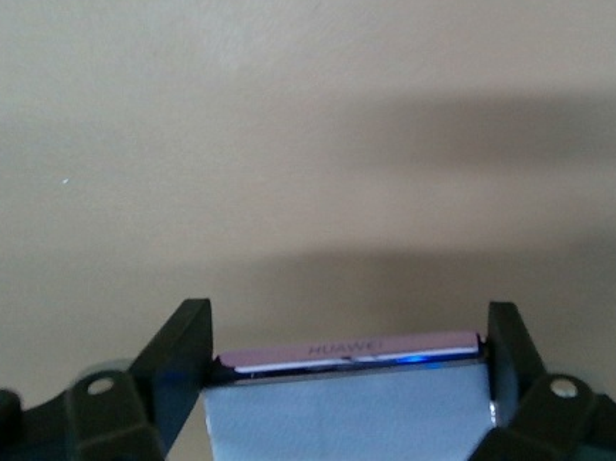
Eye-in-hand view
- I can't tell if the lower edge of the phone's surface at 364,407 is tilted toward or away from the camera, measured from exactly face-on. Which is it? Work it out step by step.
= Normal (right, down, forward): [-0.08, 0.30, -0.95]
Result: away from the camera
